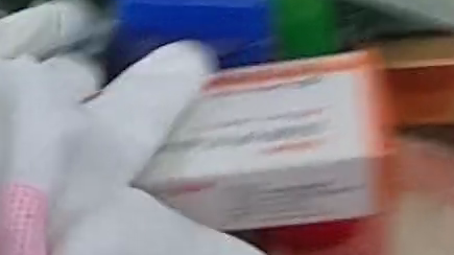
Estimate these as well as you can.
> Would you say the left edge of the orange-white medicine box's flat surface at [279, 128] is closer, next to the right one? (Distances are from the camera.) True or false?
False.
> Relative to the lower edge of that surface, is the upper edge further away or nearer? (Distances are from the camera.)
Further away.
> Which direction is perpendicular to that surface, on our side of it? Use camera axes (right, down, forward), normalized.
x=-0.17, y=-0.84, z=-0.51
